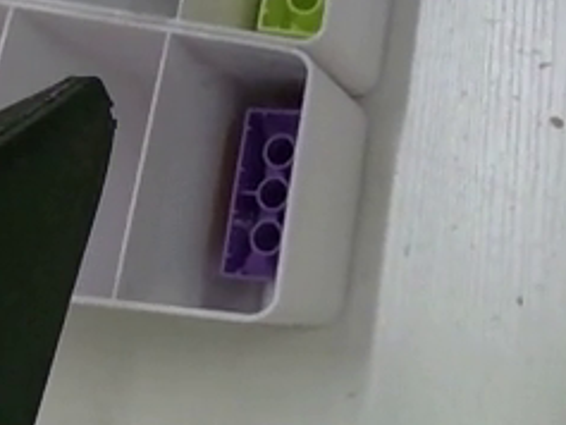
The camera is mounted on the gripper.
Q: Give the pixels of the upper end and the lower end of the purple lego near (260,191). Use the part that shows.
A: (274,107) and (246,279)
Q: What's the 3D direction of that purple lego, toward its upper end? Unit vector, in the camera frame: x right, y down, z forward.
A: (0.14, -0.99, 0.07)
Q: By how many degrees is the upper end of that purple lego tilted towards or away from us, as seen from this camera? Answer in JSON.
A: {"direction": "away", "degrees": 5}
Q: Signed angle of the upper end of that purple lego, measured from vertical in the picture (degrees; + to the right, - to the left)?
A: 9
